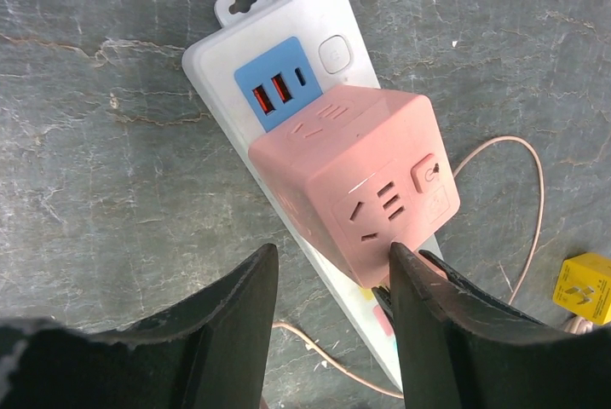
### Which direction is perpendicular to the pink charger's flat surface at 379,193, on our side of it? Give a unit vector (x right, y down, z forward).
(0.40, 0.30, -0.87)

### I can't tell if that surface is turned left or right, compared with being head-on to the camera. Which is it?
Right.

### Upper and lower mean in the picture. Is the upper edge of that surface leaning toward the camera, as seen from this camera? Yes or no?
Yes.

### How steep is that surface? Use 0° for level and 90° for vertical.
3°.

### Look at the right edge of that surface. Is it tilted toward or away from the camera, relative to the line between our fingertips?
Away.

